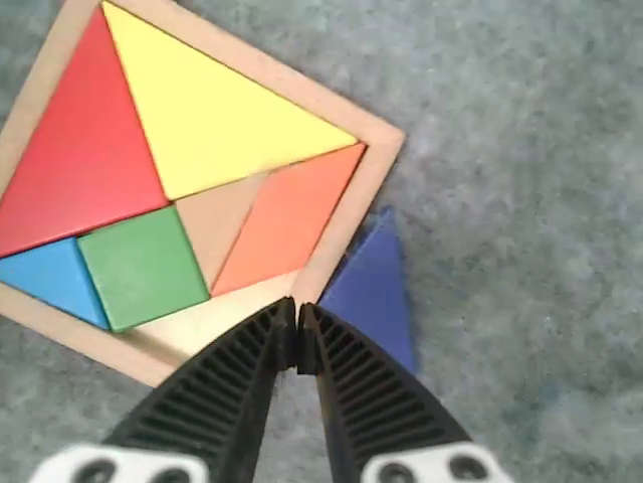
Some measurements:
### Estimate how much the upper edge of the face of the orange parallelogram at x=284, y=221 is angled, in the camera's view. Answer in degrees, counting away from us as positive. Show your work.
Normal (right, down, forward): [0.03, 0.08, -1.00]
Result: -2

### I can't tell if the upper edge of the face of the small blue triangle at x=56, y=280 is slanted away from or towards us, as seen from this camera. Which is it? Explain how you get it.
Normal (right, down, forward): [0.00, 0.10, -0.99]
Result: Towards.

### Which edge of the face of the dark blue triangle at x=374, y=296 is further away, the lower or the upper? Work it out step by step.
Normal (right, down, forward): [0.01, 0.07, -1.00]
Result: Lower.

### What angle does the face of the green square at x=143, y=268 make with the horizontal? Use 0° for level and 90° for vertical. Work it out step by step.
Normal (right, down, forward): [0.02, 0.08, -1.00]
Up: [0.07, 0.08, -0.99]
Result: 3°.

